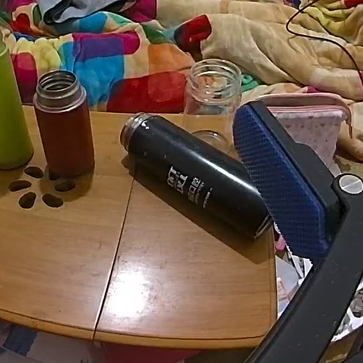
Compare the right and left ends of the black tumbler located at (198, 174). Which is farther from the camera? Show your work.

Ends: right (270, 223); left (126, 121)
Axis, left to right (right, down, forward): x=0.73, y=0.57, z=-0.38
Result: the left end

